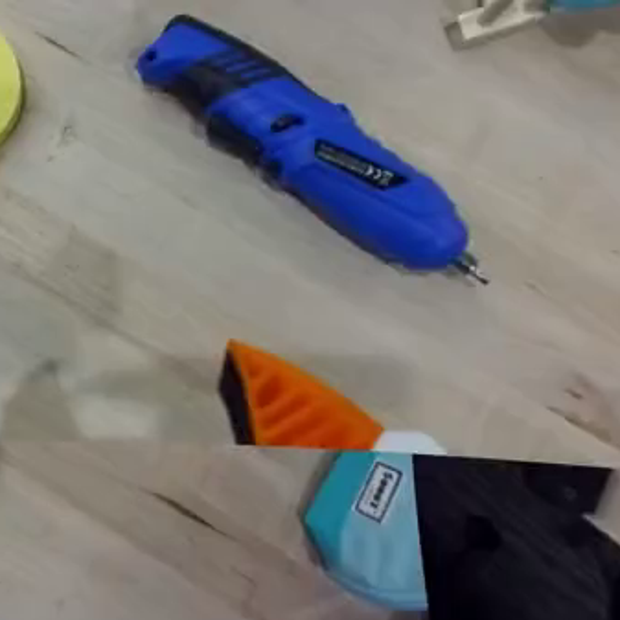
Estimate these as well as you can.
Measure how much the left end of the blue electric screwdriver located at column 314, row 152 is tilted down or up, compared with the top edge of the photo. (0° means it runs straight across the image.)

37 degrees up

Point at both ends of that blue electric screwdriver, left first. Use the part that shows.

column 156, row 33 and column 486, row 282

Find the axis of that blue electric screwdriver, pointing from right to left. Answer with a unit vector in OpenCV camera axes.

(-0.75, -0.65, -0.11)

